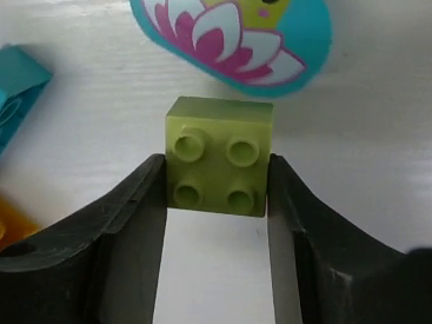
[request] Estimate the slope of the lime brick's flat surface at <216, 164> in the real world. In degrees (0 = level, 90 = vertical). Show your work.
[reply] Normal (right, down, forward): (-0.11, 0.39, -0.91)
Up: (-0.16, 0.40, -0.90)
Result: 3°.
